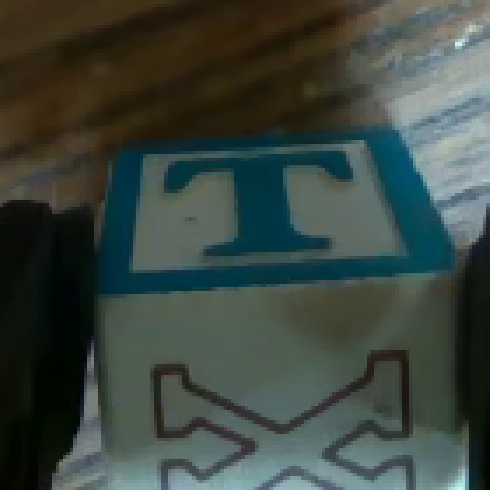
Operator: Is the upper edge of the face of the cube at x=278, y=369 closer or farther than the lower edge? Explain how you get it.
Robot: Normal (right, down, forward): [0.05, 0.34, -0.94]
Result: closer
